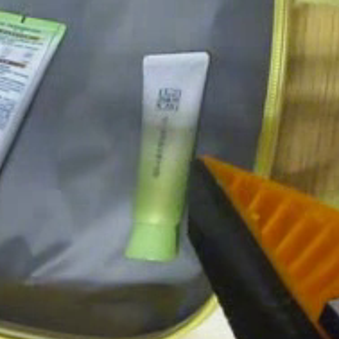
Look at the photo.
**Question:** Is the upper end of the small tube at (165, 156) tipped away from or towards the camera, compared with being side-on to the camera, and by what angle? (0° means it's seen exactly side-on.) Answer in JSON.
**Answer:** {"direction": "away", "degrees": 4}

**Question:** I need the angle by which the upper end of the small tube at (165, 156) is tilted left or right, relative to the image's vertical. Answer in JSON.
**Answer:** {"direction": "right", "degrees": 8}

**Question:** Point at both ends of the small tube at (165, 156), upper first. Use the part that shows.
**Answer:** (176, 51) and (148, 260)

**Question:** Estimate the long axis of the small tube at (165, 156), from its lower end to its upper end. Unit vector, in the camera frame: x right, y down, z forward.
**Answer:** x=0.10, y=-0.99, z=0.04

